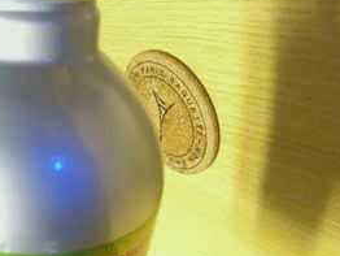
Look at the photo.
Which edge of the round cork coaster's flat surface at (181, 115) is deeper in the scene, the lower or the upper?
lower
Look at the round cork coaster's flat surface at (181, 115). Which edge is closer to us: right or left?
right
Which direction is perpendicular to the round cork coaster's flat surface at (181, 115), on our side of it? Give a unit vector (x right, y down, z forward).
[-0.73, 0.41, -0.55]
